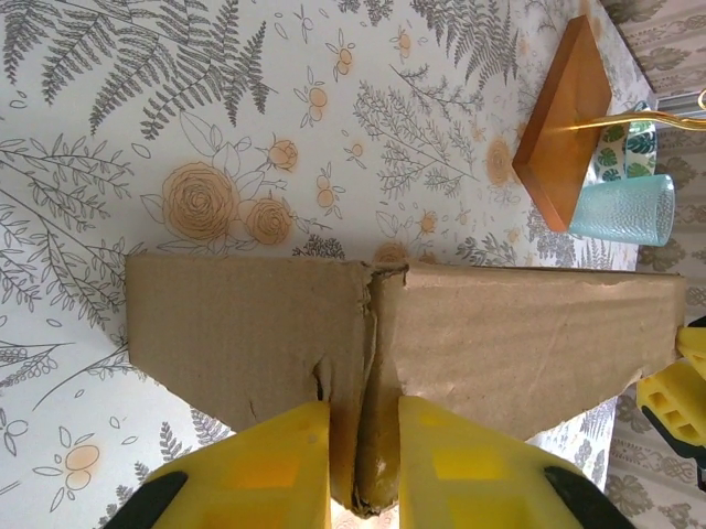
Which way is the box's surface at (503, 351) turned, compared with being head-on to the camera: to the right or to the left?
right
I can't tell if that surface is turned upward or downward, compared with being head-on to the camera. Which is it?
down
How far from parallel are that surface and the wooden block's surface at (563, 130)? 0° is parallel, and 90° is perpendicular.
3 degrees
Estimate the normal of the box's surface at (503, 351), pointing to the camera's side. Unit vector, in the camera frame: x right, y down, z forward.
x=0.65, y=0.12, z=-0.75
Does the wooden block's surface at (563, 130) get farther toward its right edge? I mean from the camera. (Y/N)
Y
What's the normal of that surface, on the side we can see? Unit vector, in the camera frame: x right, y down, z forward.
x=0.66, y=0.08, z=-0.75
